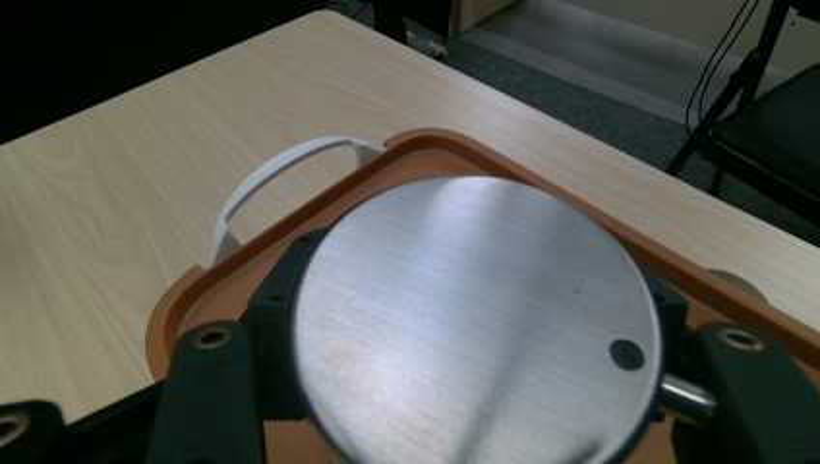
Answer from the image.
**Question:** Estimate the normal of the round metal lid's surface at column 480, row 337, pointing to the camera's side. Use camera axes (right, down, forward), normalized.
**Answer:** [0.01, -0.62, -0.78]

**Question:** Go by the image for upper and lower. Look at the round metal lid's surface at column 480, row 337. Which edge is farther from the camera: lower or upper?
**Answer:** The upper edge.

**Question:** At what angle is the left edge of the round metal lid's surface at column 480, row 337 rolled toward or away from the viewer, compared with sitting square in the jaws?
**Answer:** 0°.

